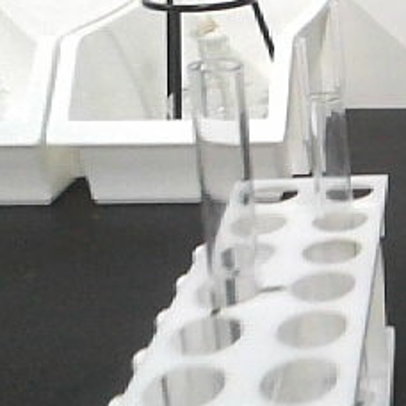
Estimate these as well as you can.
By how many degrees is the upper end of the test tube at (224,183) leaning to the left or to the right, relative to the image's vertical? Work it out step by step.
Ends: upper (212,58); lower (236,307)
Result: 5° to the left

